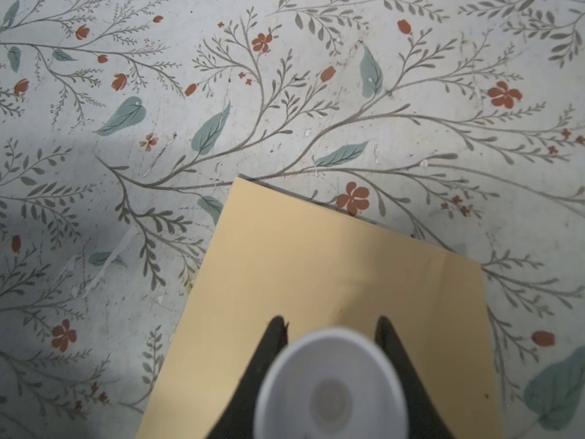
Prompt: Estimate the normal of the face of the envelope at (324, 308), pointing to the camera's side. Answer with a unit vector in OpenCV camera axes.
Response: x=-0.29, y=-0.13, z=-0.95

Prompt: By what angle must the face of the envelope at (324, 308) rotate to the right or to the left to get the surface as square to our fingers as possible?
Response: Turn it right by 14°

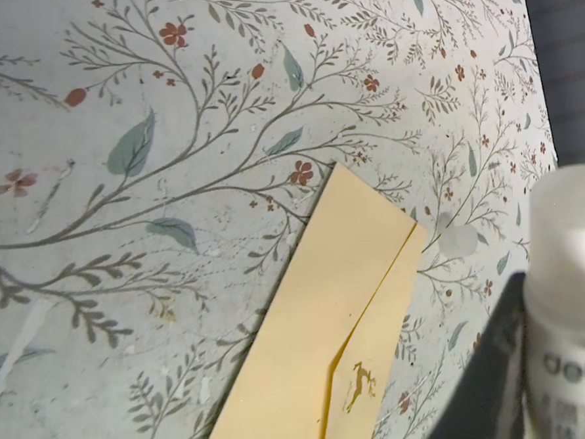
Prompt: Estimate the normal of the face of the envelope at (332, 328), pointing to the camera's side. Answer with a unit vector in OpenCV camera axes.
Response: x=0.61, y=-0.07, z=-0.79

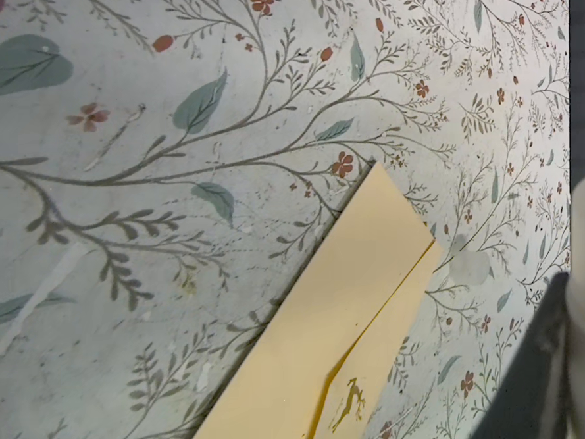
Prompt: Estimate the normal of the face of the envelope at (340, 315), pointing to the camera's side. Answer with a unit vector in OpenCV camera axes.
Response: x=0.66, y=0.06, z=-0.75

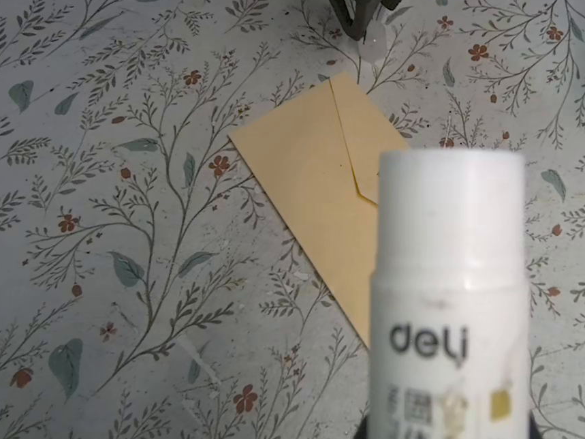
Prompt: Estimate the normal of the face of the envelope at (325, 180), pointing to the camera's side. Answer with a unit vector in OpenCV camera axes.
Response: x=-0.24, y=-0.44, z=-0.87

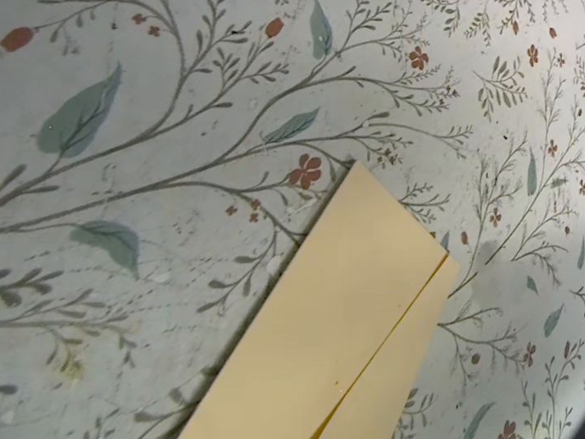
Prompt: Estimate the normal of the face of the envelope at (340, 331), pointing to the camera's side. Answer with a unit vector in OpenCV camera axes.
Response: x=0.67, y=-0.02, z=-0.74

